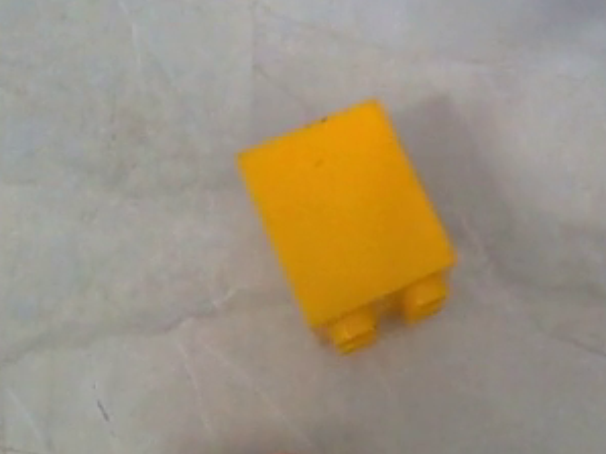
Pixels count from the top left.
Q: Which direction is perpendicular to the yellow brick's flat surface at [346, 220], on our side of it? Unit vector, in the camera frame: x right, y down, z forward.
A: x=-0.10, y=-0.25, z=-0.96
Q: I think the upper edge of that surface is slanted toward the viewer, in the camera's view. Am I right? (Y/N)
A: N
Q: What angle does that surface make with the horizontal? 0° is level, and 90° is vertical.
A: 1°
